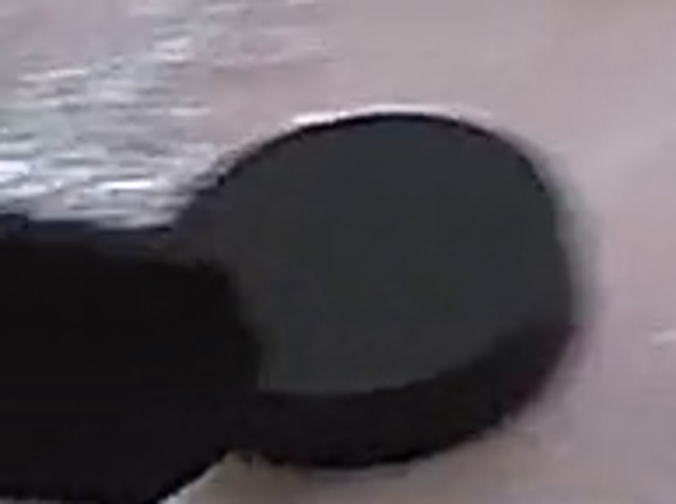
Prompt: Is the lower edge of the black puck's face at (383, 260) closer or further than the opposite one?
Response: closer

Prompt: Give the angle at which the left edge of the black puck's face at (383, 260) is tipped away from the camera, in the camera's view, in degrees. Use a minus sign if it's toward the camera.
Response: 11

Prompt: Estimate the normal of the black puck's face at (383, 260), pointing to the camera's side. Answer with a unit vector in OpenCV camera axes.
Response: (-0.13, -0.75, -0.65)

